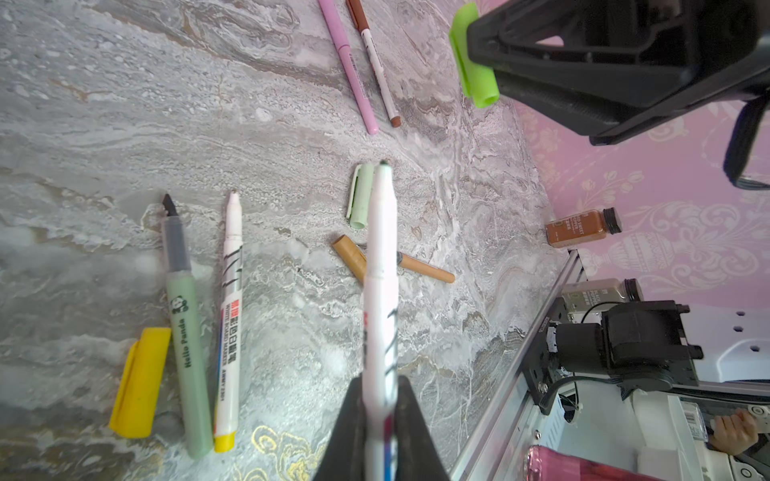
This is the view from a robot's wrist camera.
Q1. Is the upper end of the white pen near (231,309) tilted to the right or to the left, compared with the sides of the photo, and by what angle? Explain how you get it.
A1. Ends: upper (235,191); lower (226,451)
Result: 2 deg right

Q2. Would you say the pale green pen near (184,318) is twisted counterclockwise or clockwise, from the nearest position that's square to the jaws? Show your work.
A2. Ends: upper (168,194); lower (202,456)
Axis, lower to upper (right, down, forward): (-0.23, -0.97, 0.11)
Fingers: (-0.02, -0.46, 0.89)
Result: CCW

